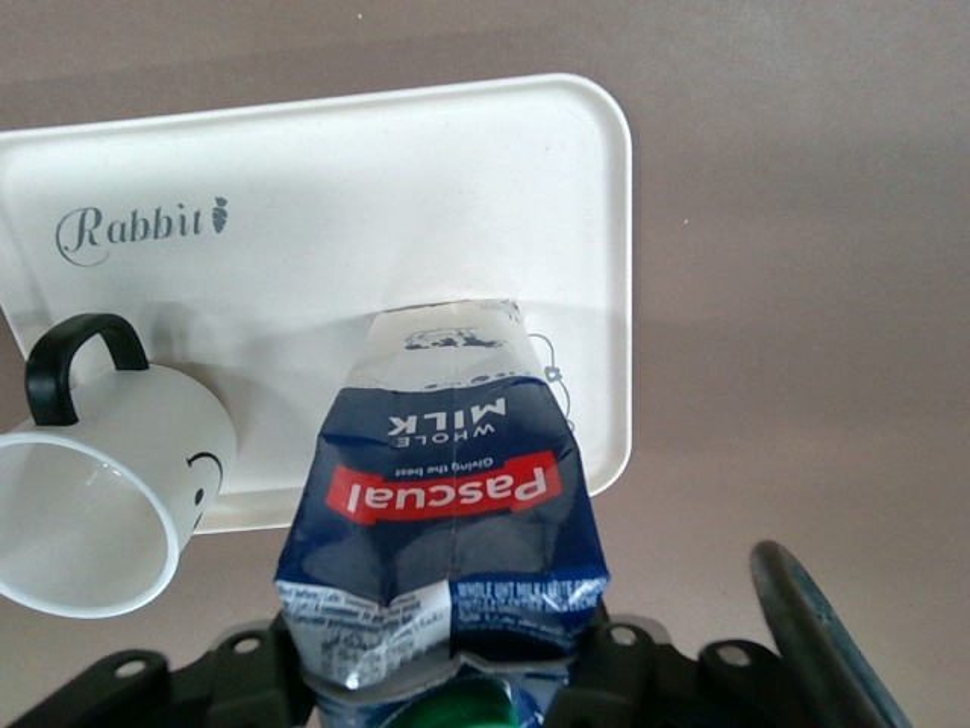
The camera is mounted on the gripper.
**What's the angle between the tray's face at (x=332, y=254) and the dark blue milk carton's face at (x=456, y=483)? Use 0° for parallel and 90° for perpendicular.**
89°

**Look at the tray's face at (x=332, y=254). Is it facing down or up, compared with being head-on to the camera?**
down

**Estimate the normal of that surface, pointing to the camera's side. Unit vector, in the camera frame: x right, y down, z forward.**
x=0.01, y=0.39, z=-0.92

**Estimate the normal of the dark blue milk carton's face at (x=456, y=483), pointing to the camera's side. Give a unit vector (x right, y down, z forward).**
x=-0.09, y=-0.91, z=-0.39

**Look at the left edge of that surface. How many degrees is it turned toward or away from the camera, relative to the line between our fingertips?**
5° away from the camera

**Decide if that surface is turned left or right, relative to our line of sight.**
left

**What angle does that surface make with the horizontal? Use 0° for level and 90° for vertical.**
90°

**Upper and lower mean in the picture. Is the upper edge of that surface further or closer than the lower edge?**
further

